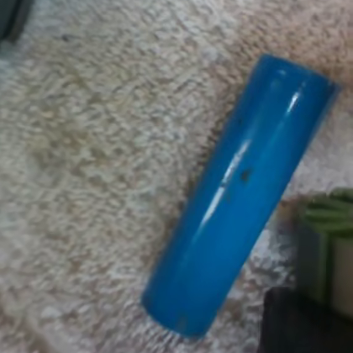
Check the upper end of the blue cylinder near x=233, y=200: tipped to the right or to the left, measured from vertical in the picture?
right
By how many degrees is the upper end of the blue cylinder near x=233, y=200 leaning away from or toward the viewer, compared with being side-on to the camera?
toward by 11°
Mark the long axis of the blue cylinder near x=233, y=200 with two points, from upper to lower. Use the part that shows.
x=302, y=66 and x=167, y=328
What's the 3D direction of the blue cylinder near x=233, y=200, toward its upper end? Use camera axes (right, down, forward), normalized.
(0.42, -0.89, -0.18)
